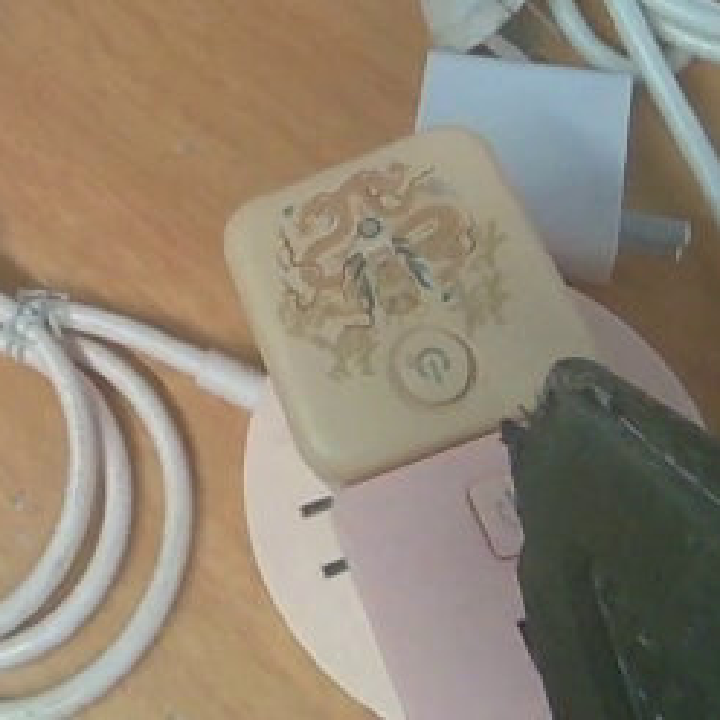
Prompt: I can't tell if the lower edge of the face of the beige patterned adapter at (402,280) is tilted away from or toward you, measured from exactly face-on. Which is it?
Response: Toward me

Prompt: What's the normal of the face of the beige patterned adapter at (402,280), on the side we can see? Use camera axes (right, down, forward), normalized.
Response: (-0.08, -0.19, -0.98)

